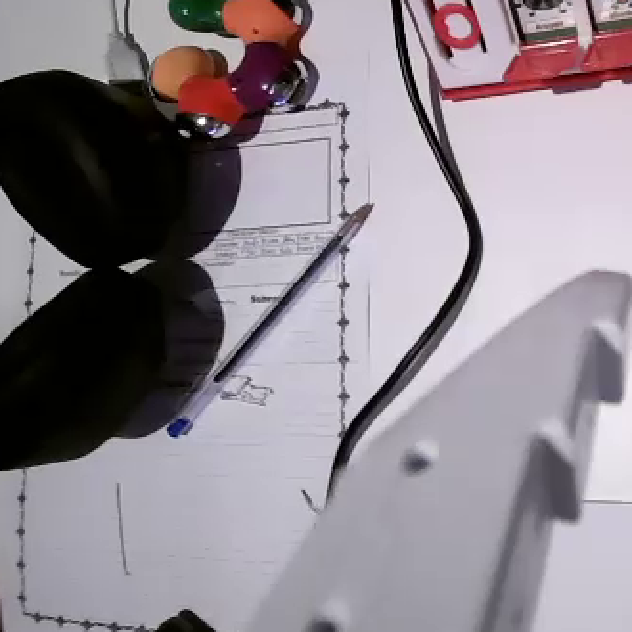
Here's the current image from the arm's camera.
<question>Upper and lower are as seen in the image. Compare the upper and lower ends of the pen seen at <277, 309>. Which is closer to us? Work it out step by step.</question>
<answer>Ends: lower <169, 434>; upper <370, 202>
Axis, upper to lower (right, down, forward): [-0.56, 0.70, 0.45]
Result: the upper end</answer>
